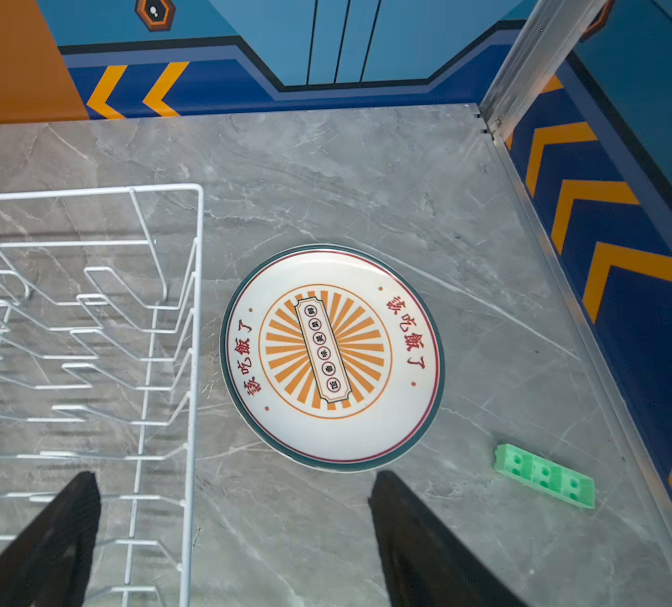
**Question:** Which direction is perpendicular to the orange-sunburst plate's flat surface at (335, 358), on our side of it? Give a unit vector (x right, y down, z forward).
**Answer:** x=0.18, y=-0.45, z=-0.88

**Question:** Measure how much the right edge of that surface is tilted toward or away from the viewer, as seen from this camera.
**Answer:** 11 deg away

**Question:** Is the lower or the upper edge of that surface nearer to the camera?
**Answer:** Lower

